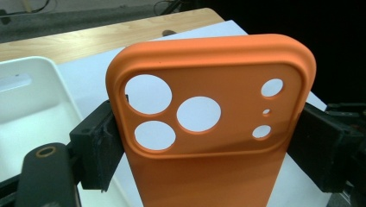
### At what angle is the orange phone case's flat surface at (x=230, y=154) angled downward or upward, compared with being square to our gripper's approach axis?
down by 11°

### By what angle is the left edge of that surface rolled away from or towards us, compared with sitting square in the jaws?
0°

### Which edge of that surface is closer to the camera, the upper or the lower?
upper

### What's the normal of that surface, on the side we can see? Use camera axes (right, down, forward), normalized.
(0.00, 0.48, -0.88)

